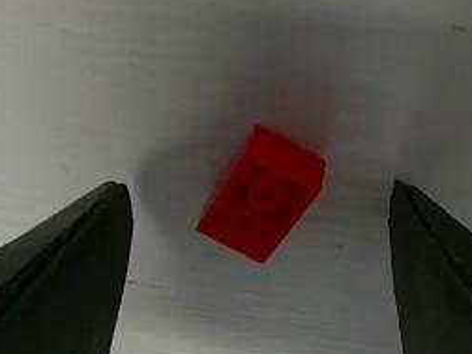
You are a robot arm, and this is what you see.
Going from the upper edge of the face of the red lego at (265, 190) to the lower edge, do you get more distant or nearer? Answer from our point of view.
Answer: More distant
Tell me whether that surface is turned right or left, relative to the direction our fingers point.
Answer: Left
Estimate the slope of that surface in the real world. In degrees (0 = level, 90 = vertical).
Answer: 6°
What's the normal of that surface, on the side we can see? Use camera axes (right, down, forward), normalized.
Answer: x=-0.26, y=0.52, z=-0.82
